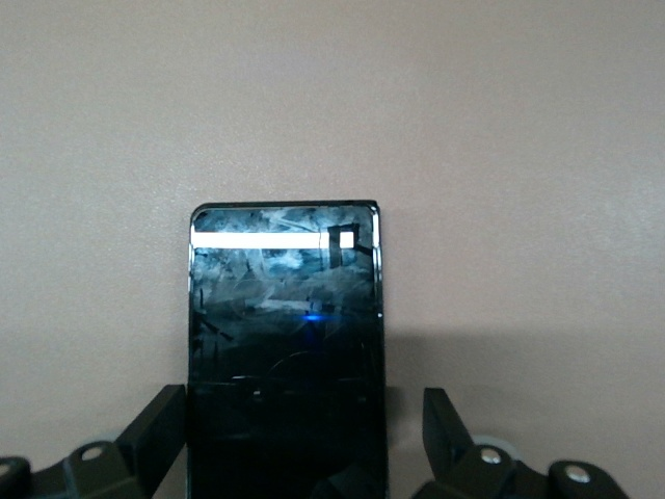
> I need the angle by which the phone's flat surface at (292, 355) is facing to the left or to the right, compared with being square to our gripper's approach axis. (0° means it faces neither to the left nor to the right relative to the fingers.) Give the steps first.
Normal (right, down, forward): x=0.01, y=-0.11, z=-0.99
Fingers: x=0.00, y=-0.11, z=0.99
Result: 0 degrees
